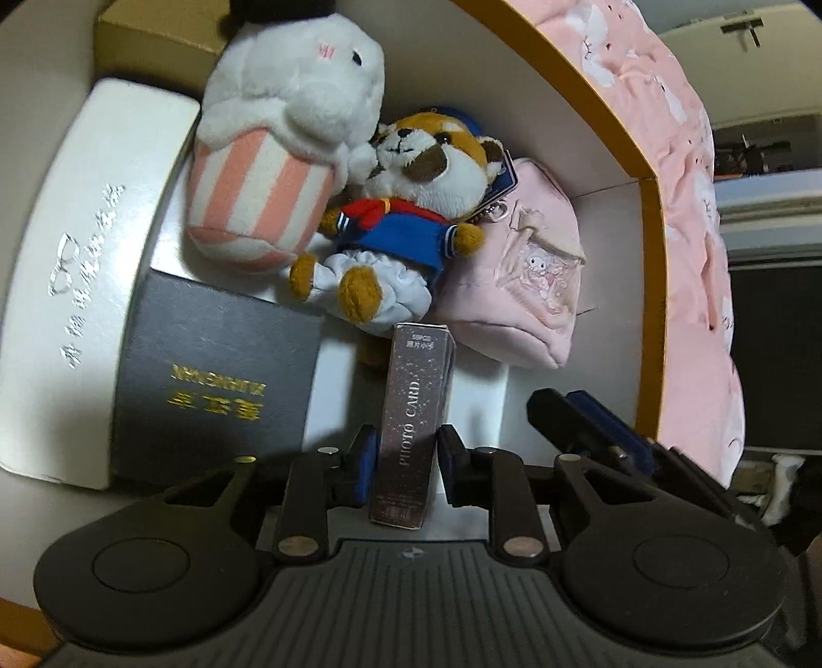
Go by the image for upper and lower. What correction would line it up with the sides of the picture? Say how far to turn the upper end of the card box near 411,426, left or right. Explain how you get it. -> Ends: upper 423,322; lower 399,528
Result: Turn it left by 7 degrees.
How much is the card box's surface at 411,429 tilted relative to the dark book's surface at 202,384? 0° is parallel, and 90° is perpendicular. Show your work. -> Normal (right, down, forward): (-0.05, -0.17, -0.98)
Other normal: (0.56, -0.05, -0.83)
Result: 37 degrees.
